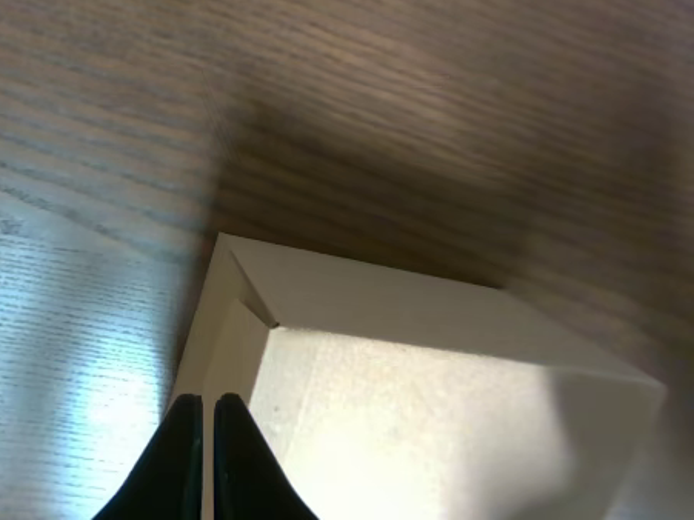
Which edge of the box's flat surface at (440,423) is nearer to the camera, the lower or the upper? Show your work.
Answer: Normal (right, down, forward): [0.40, 0.31, -0.86]
Result: Upper
